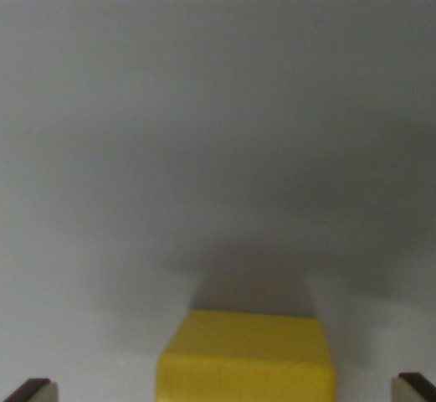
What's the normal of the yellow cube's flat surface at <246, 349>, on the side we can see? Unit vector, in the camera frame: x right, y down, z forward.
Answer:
x=0.05, y=-0.99, z=-0.09
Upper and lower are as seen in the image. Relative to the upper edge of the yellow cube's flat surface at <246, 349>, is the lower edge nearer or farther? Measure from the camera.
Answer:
nearer
